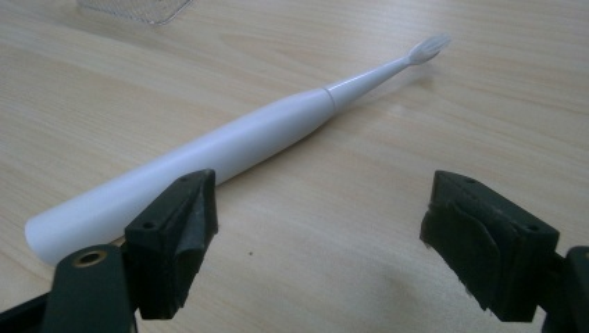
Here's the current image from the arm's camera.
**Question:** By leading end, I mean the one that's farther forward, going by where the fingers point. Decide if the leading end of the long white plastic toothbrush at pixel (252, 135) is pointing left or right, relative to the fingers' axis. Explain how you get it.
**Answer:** Ends: right (451, 42); left (27, 241)
Axis, left to right (right, down, forward): x=0.87, y=-0.44, z=0.22
Fingers: x=-0.01, y=-0.31, z=0.95
Result: right

